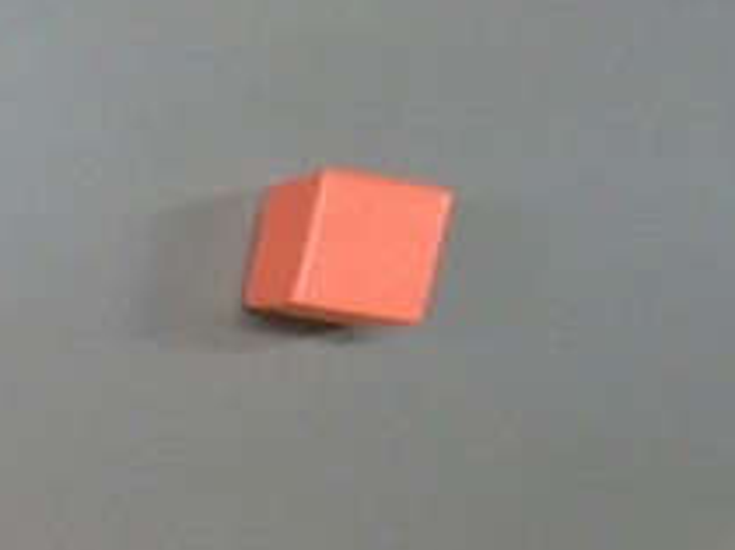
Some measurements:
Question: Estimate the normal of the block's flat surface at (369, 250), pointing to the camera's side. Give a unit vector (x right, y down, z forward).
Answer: [0.44, -0.03, -0.90]

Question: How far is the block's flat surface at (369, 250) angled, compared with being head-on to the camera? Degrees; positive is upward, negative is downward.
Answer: 3

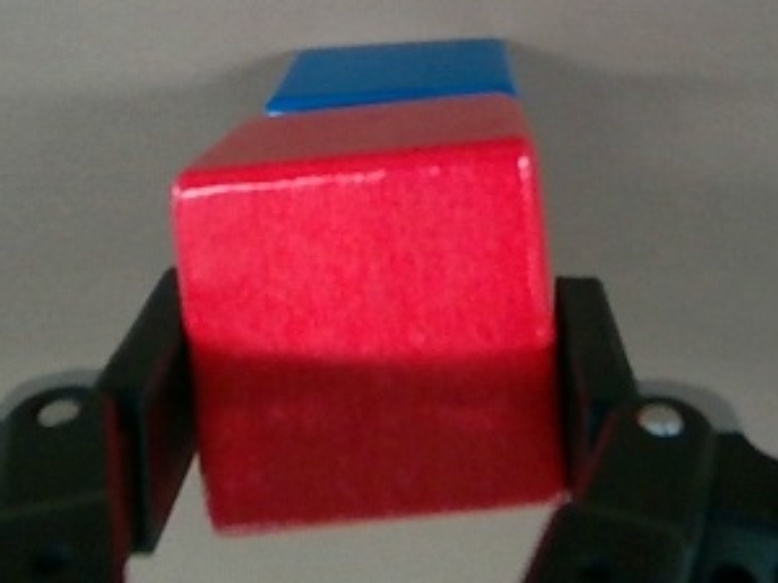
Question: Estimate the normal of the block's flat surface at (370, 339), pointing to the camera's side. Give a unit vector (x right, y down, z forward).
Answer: [-0.04, 0.32, -0.95]

